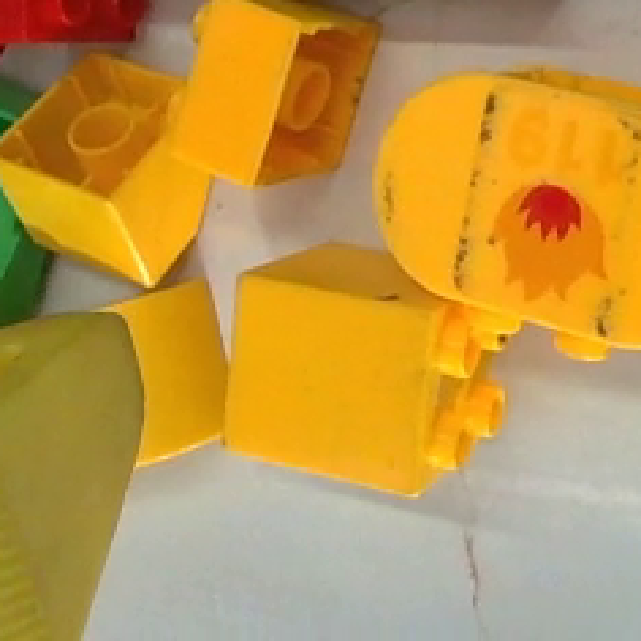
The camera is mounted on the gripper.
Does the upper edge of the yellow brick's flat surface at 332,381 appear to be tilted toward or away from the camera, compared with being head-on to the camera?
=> Toward
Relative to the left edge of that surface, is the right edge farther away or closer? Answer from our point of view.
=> Closer
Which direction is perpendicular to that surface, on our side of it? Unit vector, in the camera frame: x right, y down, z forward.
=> (-0.48, 0.23, -0.85)
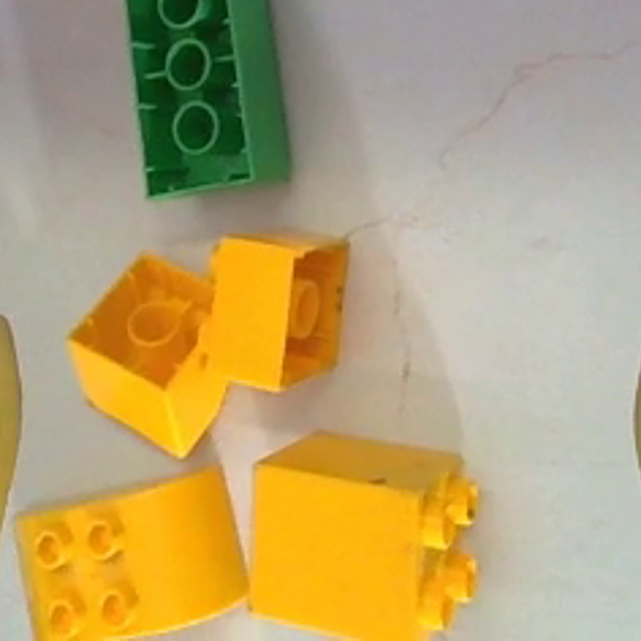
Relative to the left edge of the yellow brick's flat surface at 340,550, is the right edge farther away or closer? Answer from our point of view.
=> Closer
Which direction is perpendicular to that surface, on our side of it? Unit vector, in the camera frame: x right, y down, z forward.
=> (-0.41, 0.13, -0.90)
